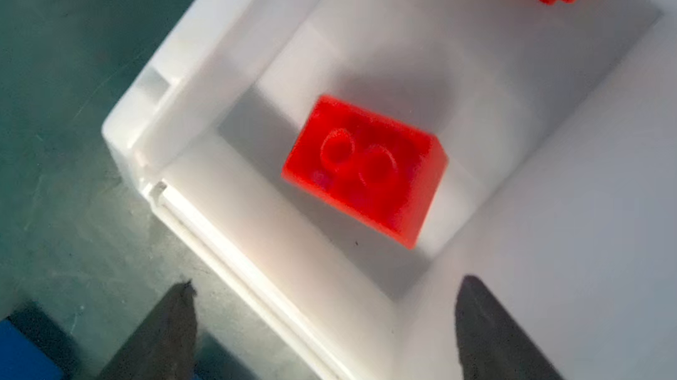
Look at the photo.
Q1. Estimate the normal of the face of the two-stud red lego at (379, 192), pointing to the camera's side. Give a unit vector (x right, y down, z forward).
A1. x=-0.23, y=-0.04, z=-0.97

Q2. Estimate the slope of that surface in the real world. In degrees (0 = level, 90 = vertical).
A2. 23°.

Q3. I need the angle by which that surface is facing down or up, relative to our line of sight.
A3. Up by 2°.

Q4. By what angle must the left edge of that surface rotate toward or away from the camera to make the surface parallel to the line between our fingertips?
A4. Turn it toward the camera by 17°.

